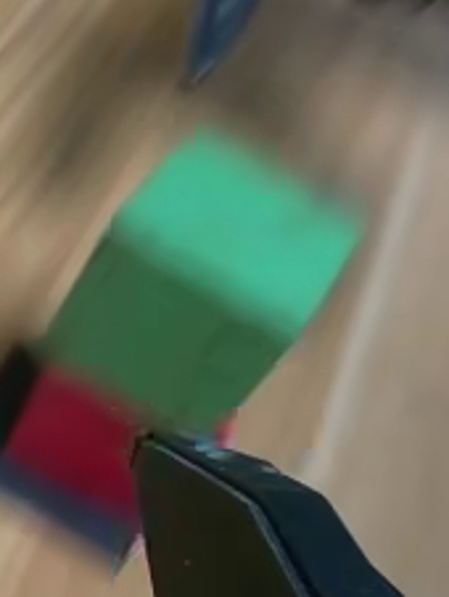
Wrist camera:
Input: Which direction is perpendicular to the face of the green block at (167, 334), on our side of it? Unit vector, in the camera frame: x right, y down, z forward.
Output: x=-0.30, y=0.54, z=-0.79
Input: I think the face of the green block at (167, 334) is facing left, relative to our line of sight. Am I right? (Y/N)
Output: Y
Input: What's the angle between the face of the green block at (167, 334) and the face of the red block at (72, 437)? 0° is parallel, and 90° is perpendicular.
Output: 5°.
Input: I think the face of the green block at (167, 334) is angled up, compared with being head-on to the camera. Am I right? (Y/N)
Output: N
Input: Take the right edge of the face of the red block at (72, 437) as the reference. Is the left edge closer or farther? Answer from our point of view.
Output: Farther.
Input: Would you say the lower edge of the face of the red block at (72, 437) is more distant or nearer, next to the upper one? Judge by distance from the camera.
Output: More distant.
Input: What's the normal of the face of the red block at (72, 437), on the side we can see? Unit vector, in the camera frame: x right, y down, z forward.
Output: x=-0.23, y=0.60, z=-0.77
